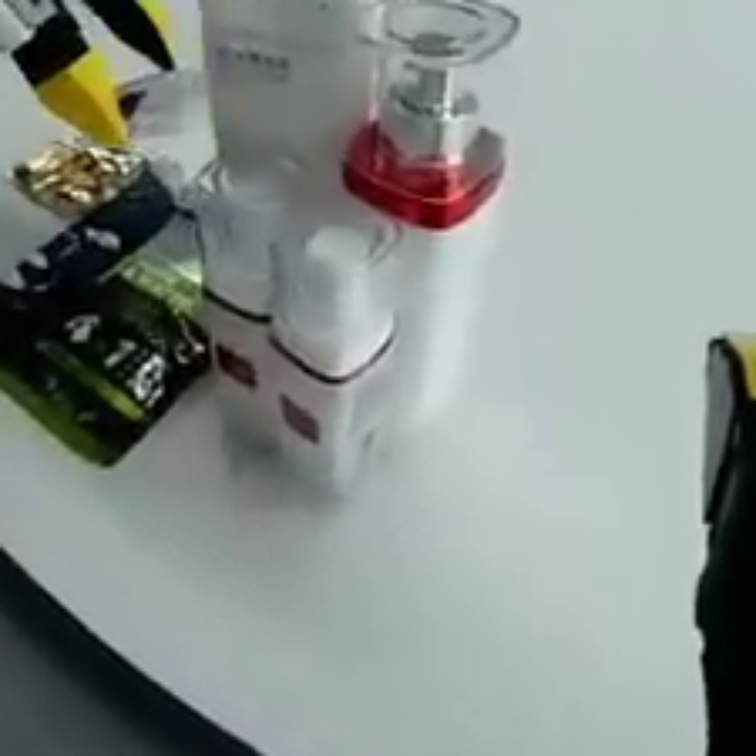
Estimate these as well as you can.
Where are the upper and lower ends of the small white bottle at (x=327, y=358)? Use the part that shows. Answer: (x=329, y=223) and (x=324, y=492)
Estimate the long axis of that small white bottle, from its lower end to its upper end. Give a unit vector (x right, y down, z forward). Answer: (0.05, -0.67, -0.74)
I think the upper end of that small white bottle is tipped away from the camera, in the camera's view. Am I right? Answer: no
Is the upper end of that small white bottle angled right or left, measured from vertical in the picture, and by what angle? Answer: 1° right
